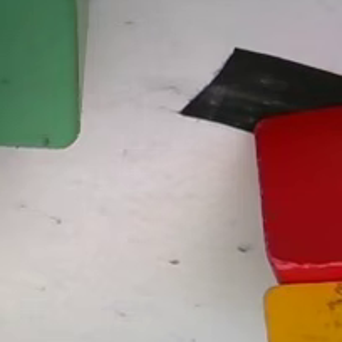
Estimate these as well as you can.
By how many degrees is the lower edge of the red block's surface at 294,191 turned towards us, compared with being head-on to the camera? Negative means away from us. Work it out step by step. Normal (right, down, forward): x=-0.26, y=-0.57, z=-0.78
Result: 34
